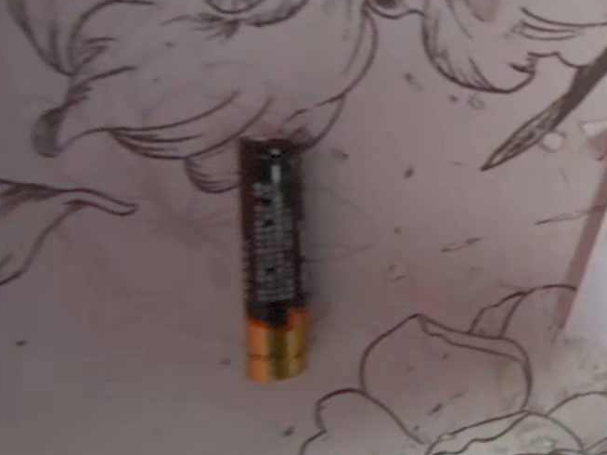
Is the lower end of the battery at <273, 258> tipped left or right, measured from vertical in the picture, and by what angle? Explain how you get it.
Ends: lower <278, 380>; upper <268, 139>
Result: 2 deg right

